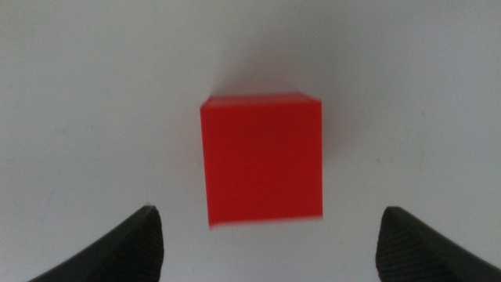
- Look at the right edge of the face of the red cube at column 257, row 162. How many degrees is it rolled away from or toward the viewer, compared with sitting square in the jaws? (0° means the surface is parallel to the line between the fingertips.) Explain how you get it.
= Normal (right, down, forward): x=0.03, y=0.17, z=-0.98
Line between the fingertips: x=1.00, y=0.01, z=0.00
Result: 2° away from the viewer
